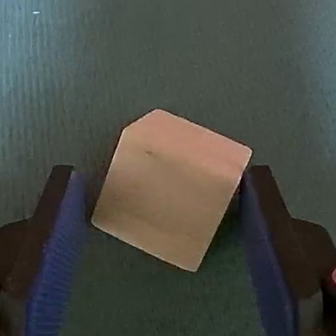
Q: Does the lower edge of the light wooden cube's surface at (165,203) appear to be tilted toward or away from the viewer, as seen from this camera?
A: Away
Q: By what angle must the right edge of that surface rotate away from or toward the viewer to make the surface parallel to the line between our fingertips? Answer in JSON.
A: {"turn": "away", "degrees": 19}
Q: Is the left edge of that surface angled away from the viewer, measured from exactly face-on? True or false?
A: True
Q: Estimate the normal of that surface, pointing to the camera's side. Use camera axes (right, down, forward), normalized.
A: x=-0.31, y=0.35, z=-0.89
